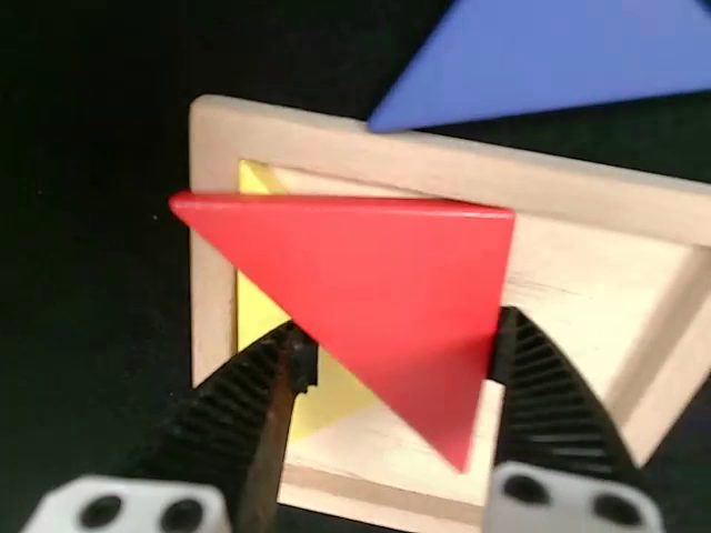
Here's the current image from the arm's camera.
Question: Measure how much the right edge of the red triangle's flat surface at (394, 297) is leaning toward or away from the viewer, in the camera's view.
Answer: toward by 1 degree

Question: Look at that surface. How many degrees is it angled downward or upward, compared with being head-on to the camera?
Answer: down by 36 degrees

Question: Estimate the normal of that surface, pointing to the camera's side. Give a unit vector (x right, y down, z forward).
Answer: [-0.07, 0.54, -0.84]

